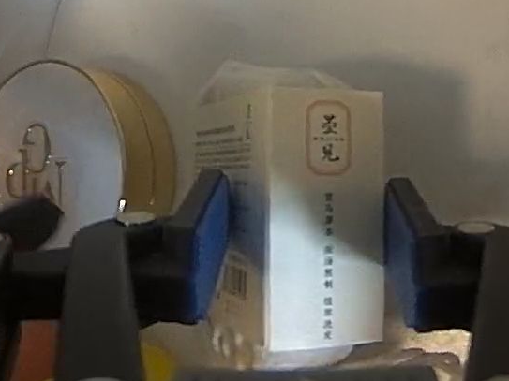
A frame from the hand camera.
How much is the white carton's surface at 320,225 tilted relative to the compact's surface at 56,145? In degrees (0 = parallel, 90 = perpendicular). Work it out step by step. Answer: Normal (right, down, forward): [0.35, -0.02, -0.94]
Other normal: [-0.45, 0.01, -0.89]
Result: 47°
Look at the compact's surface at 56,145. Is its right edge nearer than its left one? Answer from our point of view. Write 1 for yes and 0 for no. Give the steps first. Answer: Normal (right, down, forward): [-0.45, 0.01, -0.89]
Result: 1
